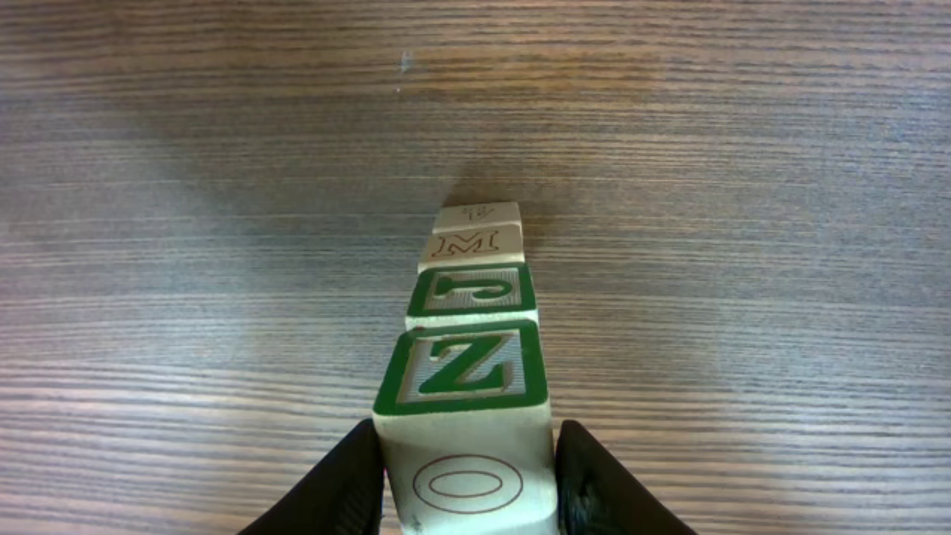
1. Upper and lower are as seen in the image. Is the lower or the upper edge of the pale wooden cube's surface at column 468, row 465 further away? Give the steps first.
Normal (right, down, forward): [-0.04, 0.28, -0.96]
Result: the lower edge
